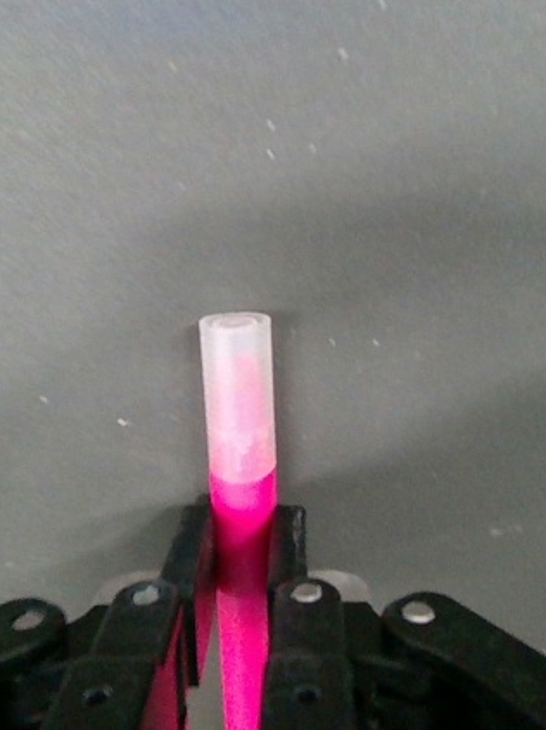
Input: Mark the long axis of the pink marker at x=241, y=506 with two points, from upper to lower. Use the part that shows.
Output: x=239, y=313 and x=244, y=729
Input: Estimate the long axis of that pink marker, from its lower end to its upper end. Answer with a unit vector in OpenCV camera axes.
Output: x=-0.01, y=-0.98, z=-0.20
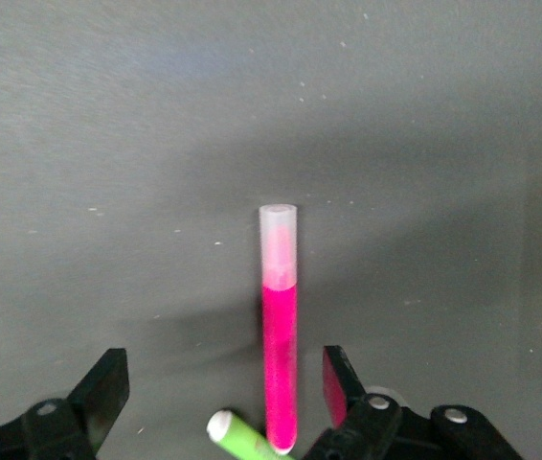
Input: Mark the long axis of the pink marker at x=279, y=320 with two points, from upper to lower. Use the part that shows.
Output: x=278, y=204 and x=281, y=453
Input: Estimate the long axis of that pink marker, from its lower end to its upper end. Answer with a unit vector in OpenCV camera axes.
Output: x=-0.02, y=-0.97, z=-0.26
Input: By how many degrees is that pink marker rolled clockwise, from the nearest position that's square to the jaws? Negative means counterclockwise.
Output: -1
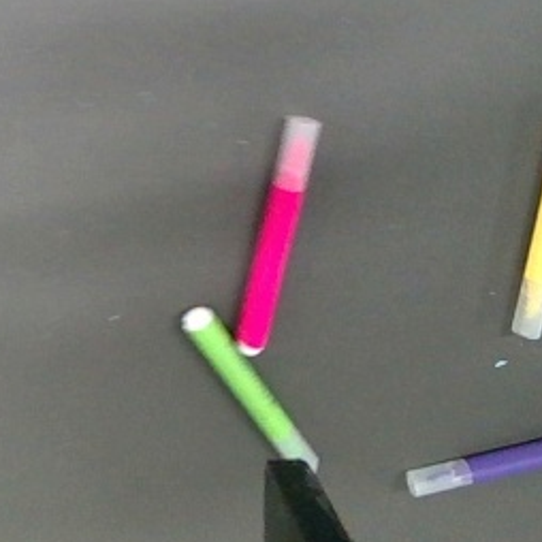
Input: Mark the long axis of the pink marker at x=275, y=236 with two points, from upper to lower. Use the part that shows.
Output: x=305, y=117 and x=246, y=355
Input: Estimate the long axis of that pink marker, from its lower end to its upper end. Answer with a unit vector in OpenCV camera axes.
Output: x=0.23, y=-0.91, z=-0.36
